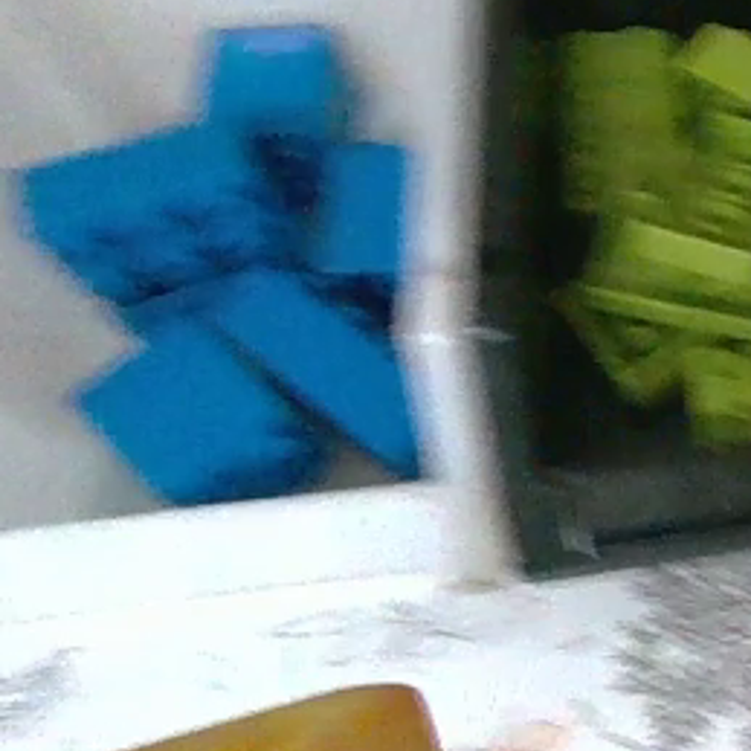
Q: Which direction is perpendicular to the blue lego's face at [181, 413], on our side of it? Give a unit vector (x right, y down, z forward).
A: x=-0.29, y=-0.43, z=-0.85
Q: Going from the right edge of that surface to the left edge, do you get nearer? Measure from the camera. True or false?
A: False
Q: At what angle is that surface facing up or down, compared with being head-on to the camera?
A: 26° up
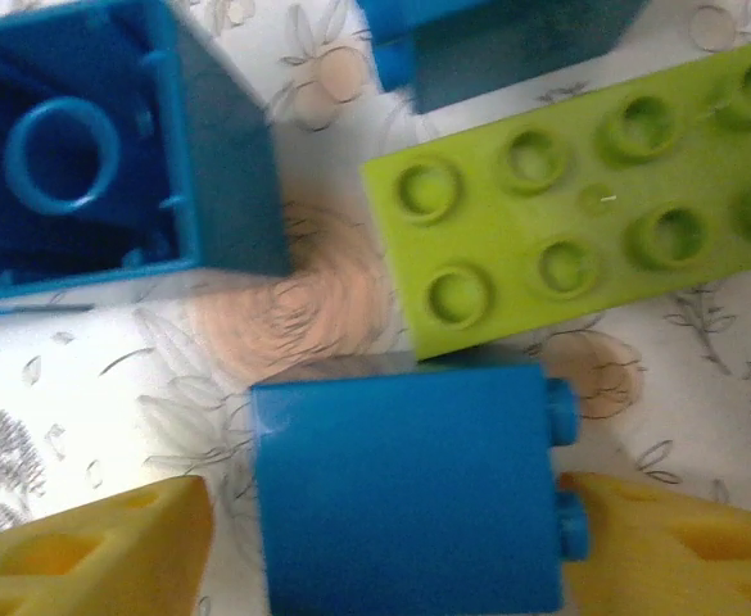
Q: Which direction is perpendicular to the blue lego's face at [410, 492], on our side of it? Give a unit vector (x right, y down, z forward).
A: x=-0.08, y=-0.02, z=-1.00
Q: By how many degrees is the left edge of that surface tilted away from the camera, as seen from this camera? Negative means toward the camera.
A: 1
